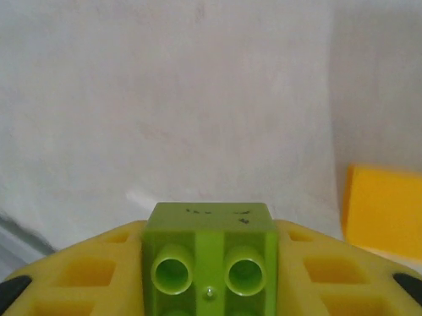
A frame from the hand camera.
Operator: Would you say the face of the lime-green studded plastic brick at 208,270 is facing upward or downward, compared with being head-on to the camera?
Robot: down
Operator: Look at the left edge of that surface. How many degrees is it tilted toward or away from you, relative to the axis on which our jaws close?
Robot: 1° away
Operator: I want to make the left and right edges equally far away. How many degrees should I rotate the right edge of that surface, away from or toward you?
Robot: turn it 1° away from me
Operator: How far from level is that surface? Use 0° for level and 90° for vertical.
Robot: 19°
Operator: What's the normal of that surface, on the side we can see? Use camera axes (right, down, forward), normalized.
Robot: [0.00, 0.12, -0.99]
